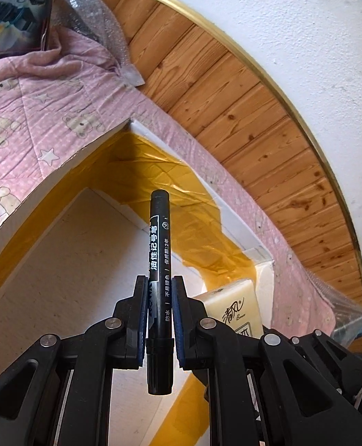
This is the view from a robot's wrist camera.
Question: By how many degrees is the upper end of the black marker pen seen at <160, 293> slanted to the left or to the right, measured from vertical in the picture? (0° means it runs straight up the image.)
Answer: 1 deg right

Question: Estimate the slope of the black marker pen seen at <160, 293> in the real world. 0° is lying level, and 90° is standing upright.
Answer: 4 deg

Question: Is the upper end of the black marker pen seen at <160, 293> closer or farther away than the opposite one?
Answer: farther away

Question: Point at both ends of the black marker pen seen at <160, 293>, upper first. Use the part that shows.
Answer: <161, 189> and <158, 395>

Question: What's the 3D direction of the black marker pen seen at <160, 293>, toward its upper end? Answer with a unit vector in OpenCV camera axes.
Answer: (-0.04, -0.85, 0.52)

